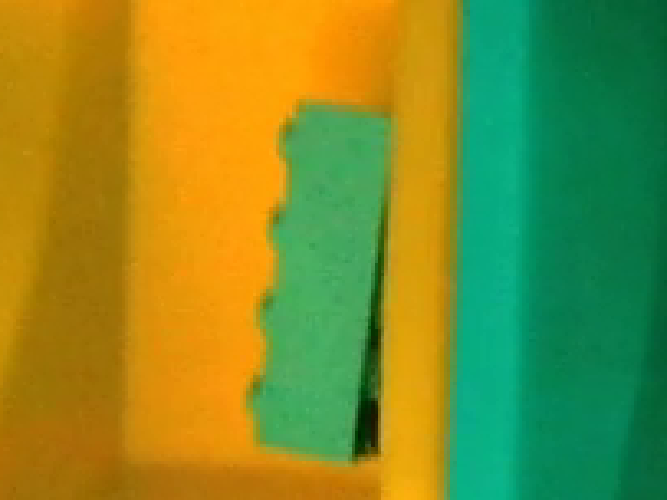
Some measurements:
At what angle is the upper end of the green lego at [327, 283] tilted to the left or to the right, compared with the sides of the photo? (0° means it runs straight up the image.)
right by 7°
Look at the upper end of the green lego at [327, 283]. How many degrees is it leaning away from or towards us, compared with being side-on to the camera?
towards by 6°
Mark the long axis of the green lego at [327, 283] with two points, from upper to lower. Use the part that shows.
[348, 108] and [307, 458]
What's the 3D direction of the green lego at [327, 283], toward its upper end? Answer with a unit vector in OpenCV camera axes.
(0.12, -0.99, -0.09)
